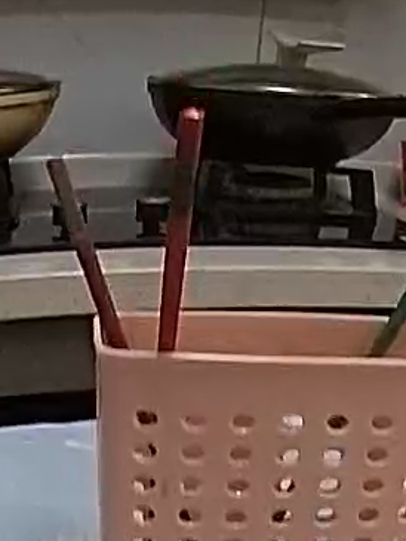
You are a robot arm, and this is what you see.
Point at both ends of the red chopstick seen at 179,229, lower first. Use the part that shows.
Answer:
166,353 and 194,107
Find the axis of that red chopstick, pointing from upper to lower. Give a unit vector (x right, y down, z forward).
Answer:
[-0.10, 0.84, 0.54]
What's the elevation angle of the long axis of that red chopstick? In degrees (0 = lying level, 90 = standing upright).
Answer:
70°
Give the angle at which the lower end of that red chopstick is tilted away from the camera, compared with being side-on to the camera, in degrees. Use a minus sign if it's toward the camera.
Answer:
31
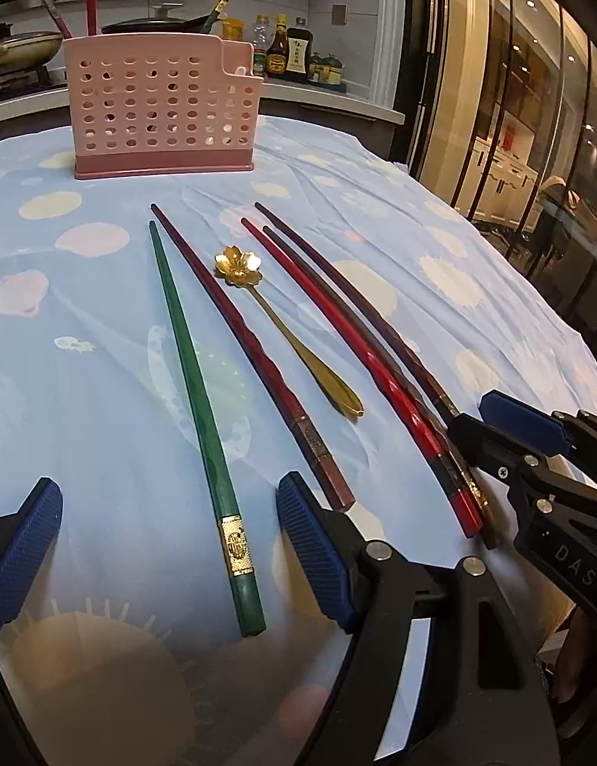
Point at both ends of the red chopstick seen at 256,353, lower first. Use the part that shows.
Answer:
346,510 and 152,204
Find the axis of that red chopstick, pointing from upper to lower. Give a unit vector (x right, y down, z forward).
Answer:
[0.50, 0.75, -0.44]
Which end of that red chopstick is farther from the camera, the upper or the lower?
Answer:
upper
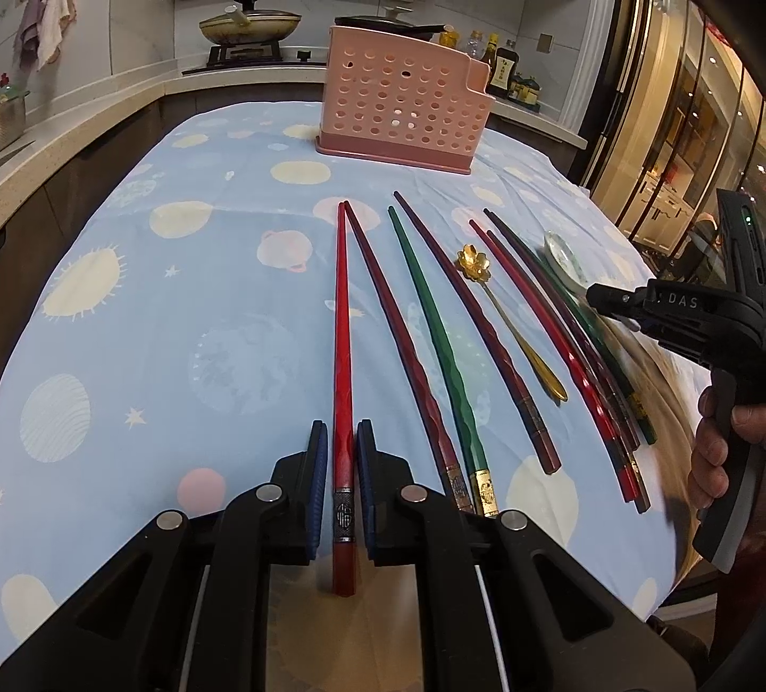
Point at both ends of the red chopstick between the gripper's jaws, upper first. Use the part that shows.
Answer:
341,203 and 344,596
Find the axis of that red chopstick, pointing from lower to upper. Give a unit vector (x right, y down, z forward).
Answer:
[-0.08, -0.77, 0.63]
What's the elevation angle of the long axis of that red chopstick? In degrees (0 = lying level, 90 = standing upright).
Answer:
3°
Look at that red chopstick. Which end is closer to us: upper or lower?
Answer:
lower
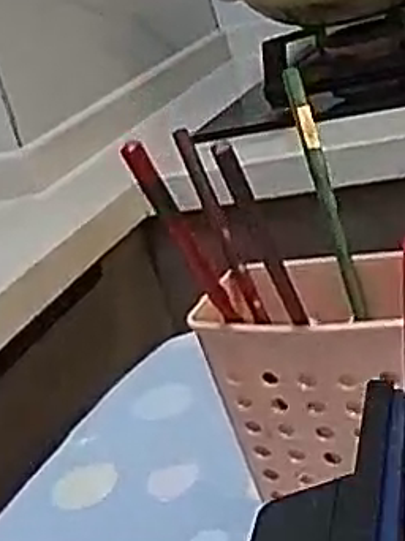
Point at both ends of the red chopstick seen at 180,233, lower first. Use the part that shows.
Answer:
234,323 and 128,142
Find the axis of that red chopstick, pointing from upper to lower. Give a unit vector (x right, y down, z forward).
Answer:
[0.41, 0.67, 0.62]
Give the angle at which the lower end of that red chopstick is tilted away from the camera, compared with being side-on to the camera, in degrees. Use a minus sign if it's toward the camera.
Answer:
36
